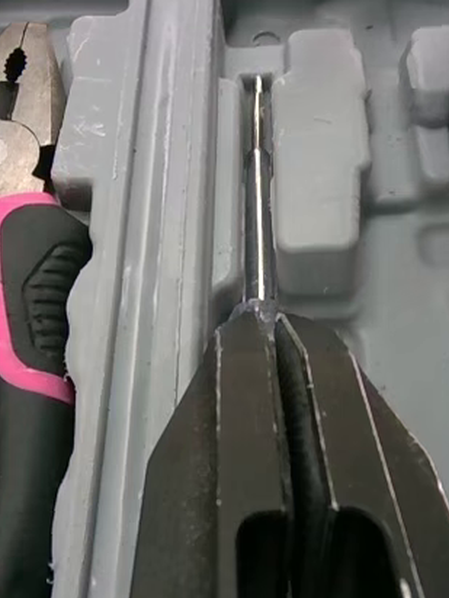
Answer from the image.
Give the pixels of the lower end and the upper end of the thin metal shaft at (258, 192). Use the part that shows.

(258, 299) and (259, 76)

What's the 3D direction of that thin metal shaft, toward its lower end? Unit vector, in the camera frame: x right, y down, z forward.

[-0.03, 0.90, -0.44]

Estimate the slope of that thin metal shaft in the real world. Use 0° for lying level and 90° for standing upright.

4 deg.

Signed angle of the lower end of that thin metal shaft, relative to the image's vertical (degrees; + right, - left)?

0

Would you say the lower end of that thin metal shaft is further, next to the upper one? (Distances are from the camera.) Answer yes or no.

No.

